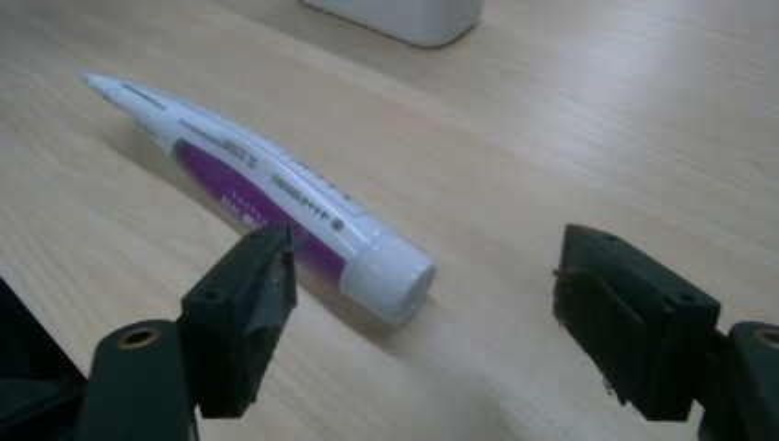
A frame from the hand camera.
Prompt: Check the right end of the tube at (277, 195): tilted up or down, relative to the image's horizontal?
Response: down

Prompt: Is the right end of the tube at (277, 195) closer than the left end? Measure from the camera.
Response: yes

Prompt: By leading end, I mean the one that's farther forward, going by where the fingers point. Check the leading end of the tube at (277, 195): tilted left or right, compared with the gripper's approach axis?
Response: left

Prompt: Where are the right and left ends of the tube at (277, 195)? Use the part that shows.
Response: (423, 298) and (91, 65)

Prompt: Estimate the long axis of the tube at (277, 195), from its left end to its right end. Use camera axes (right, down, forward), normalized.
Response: [0.79, 0.50, -0.36]

